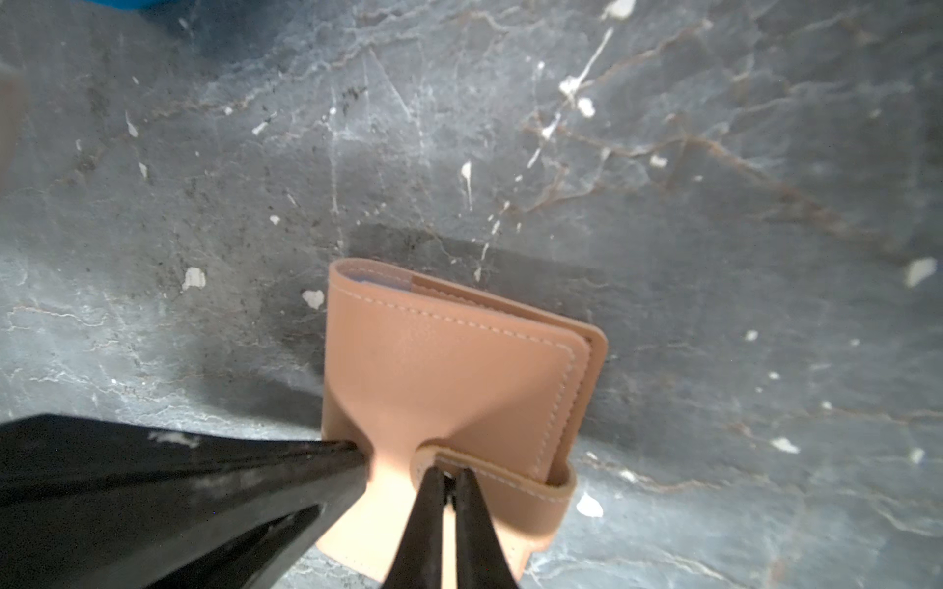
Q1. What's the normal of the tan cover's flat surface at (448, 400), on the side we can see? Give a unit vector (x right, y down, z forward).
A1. x=-0.22, y=0.28, z=-0.94

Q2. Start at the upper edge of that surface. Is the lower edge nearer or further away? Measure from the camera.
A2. Further away.

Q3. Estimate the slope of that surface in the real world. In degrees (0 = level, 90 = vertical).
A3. 2°.

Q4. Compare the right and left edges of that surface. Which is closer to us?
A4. The right edge.

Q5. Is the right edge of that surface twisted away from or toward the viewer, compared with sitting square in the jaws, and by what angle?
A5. Toward the viewer by 16°.

